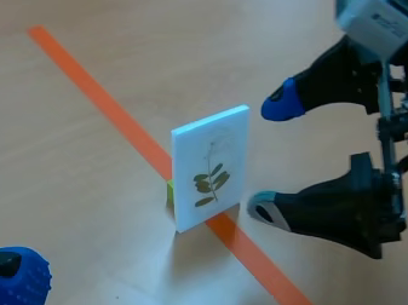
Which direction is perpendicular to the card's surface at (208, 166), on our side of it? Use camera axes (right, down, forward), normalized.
(0.54, 0.57, -0.62)
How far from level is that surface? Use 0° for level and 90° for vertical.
86 degrees
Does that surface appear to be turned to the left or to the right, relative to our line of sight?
right
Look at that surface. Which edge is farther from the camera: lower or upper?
lower
